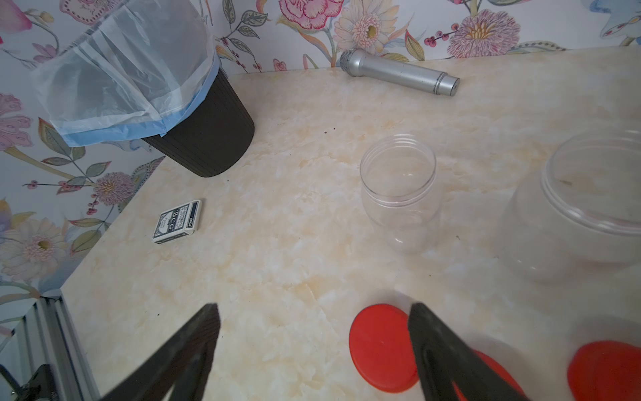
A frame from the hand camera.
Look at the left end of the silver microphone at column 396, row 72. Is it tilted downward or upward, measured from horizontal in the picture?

Upward.

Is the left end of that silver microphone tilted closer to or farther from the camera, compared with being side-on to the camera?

Farther from the camera.

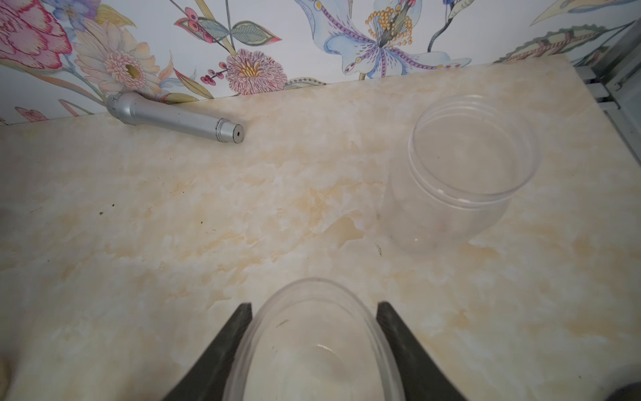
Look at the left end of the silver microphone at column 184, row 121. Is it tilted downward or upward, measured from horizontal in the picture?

Upward.

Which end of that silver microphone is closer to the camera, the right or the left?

The right end.

